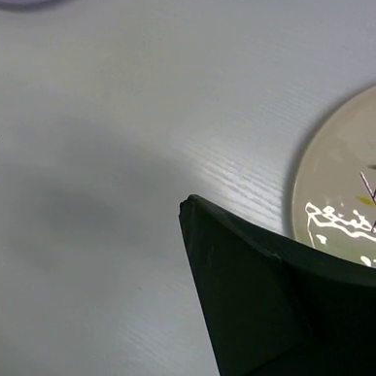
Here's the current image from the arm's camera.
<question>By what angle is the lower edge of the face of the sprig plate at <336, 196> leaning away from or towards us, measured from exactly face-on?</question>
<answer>away from us by 2 degrees</answer>
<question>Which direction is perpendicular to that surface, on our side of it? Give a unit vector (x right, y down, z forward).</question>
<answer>x=0.03, y=0.02, z=-1.00</answer>
